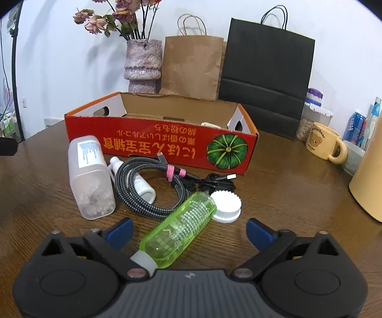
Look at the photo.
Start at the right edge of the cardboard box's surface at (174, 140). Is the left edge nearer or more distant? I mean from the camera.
more distant
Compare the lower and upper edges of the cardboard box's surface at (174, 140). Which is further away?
lower
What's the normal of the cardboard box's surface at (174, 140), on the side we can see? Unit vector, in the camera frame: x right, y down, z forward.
(-0.13, 0.52, -0.85)
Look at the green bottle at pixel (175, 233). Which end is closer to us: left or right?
left
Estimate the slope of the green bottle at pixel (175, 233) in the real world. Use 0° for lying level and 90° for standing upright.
4°
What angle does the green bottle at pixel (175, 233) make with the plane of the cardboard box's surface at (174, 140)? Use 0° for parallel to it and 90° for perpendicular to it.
61°
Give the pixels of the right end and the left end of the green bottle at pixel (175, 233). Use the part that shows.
(211, 196) and (139, 267)
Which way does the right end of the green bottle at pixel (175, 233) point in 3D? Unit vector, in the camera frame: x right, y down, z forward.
(0.59, -0.41, 0.70)
